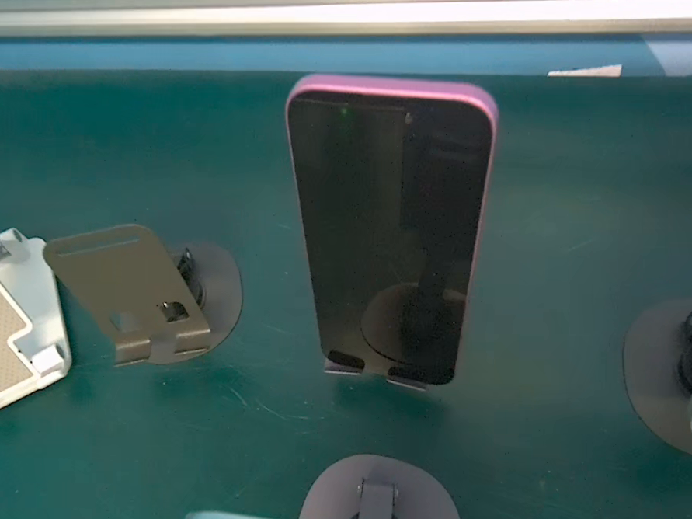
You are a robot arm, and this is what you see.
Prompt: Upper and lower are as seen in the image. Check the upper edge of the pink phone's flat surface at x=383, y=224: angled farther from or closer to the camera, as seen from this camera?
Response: Closer

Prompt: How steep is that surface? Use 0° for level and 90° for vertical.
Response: 77°

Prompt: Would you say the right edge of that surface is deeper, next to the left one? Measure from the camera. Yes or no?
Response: No

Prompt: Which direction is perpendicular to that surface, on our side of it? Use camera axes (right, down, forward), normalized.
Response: (-0.26, 0.68, -0.69)

